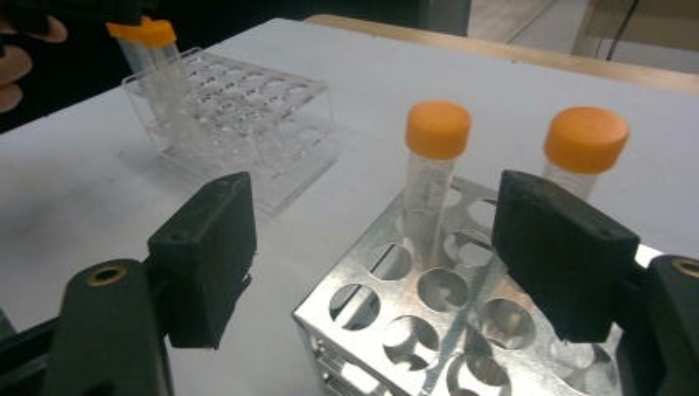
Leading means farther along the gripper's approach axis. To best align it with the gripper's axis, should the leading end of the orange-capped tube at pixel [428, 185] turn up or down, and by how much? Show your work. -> Ends: lower [415, 268]; upper [441, 100]
Axis, upper to lower (right, down, forward): x=0.03, y=0.74, z=0.68
Fingers: x=-0.01, y=-0.31, z=0.95
Result: Turn it 65 degrees up.
